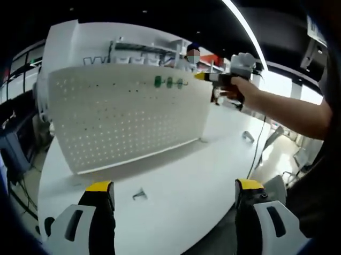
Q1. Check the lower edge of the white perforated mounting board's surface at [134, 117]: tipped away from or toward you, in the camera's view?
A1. away from me

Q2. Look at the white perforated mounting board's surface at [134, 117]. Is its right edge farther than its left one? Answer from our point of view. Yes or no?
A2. yes

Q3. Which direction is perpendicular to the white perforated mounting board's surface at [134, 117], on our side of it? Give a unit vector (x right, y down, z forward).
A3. (0.59, 0.39, -0.70)

